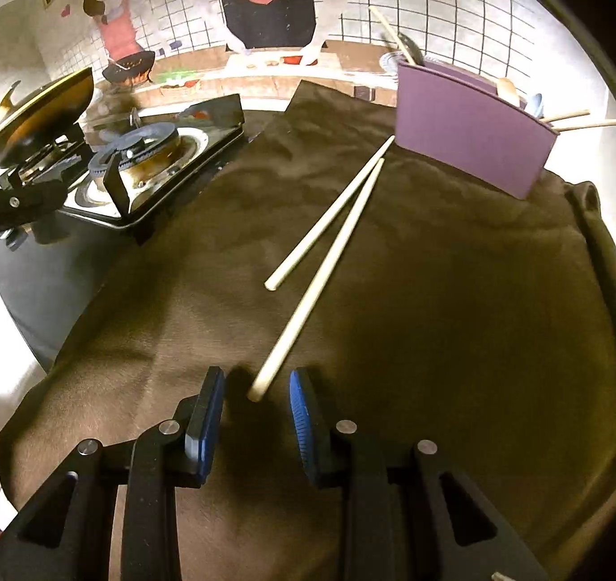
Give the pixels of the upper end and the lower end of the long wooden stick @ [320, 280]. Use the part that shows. [381, 157] and [251, 400]
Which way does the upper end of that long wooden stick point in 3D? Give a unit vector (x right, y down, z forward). (0.43, -0.75, 0.50)
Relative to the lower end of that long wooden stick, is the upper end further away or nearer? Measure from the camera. further away
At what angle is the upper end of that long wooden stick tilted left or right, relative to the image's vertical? 28 deg right
